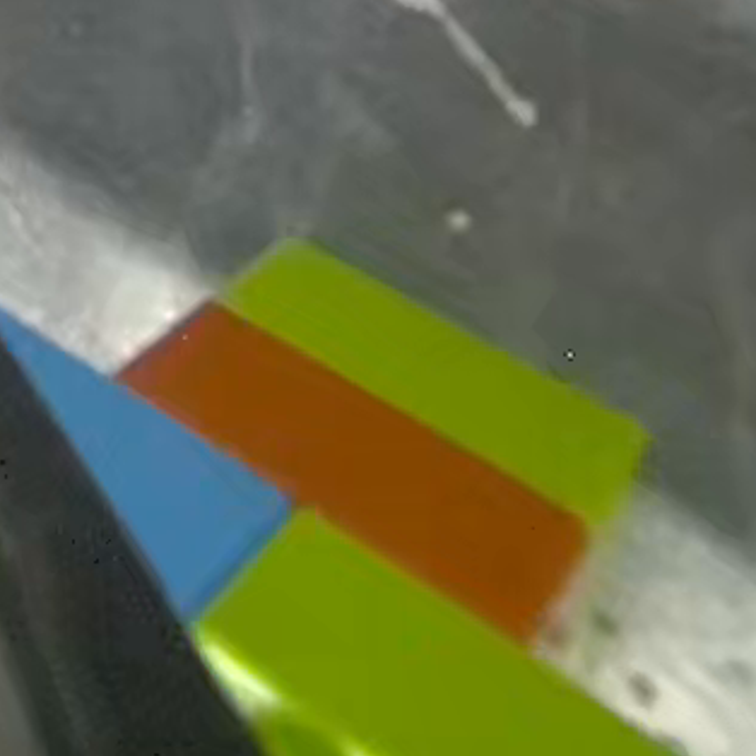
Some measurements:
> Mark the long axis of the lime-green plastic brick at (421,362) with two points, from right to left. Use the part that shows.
(633,486) and (235,253)
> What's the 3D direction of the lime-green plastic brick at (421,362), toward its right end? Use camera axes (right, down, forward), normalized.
x=0.88, y=0.42, z=-0.20
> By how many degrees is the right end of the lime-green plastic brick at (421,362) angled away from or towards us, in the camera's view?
towards by 11 degrees
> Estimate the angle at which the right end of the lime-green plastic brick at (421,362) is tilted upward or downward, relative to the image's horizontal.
down by 30 degrees
